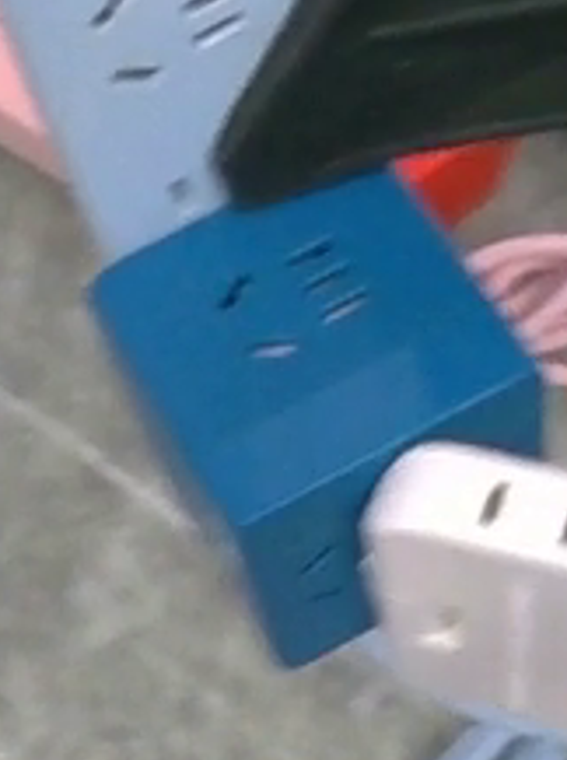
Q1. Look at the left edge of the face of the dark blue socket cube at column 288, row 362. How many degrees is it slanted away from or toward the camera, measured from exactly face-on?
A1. 11° away from the camera

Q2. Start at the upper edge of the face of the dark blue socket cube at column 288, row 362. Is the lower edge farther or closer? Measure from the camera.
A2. closer

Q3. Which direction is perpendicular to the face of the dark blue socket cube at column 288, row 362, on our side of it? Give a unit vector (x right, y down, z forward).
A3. (-0.16, -0.56, -0.81)

